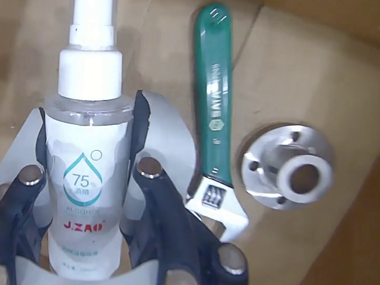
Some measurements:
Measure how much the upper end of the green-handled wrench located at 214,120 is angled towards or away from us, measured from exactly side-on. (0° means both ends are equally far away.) towards by 15°
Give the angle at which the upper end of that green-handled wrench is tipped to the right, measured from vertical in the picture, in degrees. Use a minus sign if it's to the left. -2
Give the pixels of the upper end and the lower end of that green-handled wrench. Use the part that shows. 209,4 and 215,239
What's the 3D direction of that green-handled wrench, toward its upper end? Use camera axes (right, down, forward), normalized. (-0.02, -0.96, -0.30)
